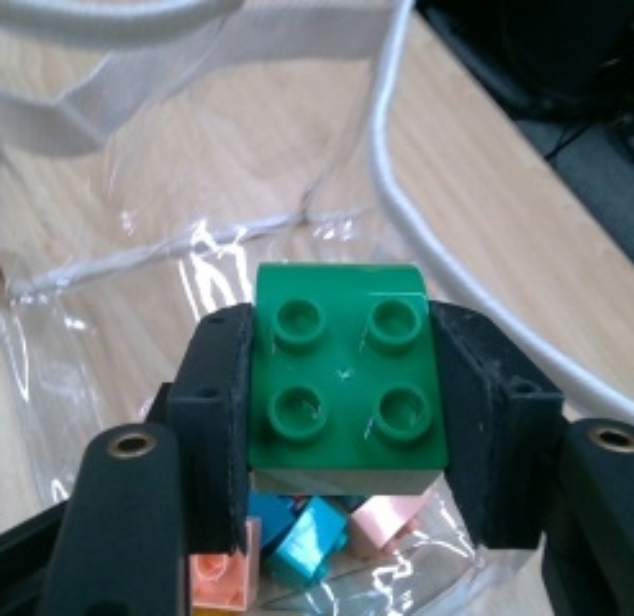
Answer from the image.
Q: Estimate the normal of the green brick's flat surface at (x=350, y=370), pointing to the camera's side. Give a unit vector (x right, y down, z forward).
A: [0.05, -0.45, -0.89]
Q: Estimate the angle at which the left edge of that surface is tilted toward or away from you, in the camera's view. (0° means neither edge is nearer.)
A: 6 deg toward me.
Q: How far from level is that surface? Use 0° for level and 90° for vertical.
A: 12 deg.
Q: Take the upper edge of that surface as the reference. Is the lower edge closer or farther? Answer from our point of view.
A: Closer.
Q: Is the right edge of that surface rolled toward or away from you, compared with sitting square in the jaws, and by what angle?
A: 0 deg.
